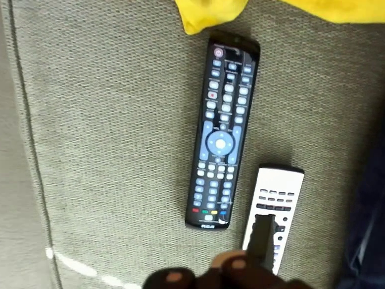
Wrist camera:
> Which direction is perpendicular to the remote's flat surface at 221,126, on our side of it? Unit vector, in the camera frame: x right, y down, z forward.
x=-0.08, y=0.36, z=-0.93
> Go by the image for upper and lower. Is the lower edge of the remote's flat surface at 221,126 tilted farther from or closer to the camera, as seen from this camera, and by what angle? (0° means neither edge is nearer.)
19 degrees farther.
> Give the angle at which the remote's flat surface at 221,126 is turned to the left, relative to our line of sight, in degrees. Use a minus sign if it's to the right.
1
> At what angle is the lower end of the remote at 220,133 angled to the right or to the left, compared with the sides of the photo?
7 degrees left.
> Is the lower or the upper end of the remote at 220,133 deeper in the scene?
Lower.
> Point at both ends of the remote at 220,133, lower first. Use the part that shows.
208,228 and 232,34
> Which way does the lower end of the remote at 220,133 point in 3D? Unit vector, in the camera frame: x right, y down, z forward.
x=-0.09, y=0.92, z=0.37
